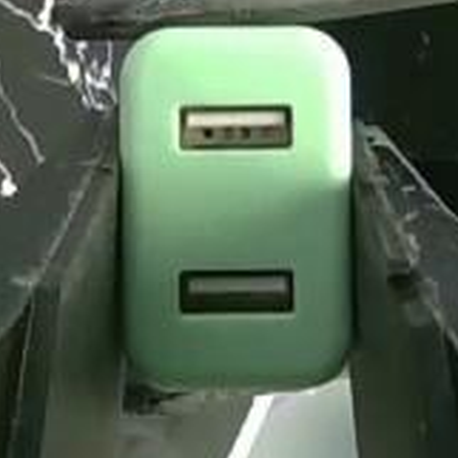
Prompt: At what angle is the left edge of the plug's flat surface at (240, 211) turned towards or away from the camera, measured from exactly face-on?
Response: 2° away from the camera

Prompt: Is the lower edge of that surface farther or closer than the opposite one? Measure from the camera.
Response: farther

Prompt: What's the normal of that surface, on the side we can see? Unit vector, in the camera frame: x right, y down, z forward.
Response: (-0.04, 0.16, -0.99)

